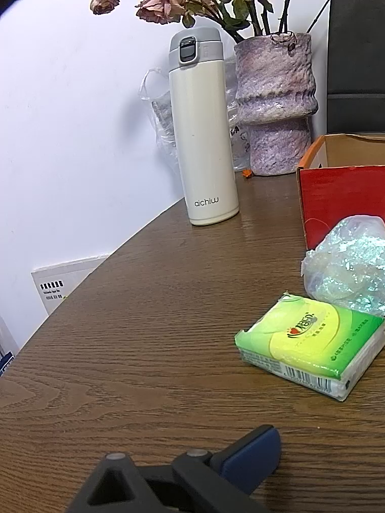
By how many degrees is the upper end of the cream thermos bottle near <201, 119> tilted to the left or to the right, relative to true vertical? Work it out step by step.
Ends: upper <196, 16>; lower <217, 223>
Axis, lower to upper (right, down, forward): x=-0.26, y=-0.89, z=-0.38
Up: x=-0.27, y=-0.89, z=-0.35
Result: 0°

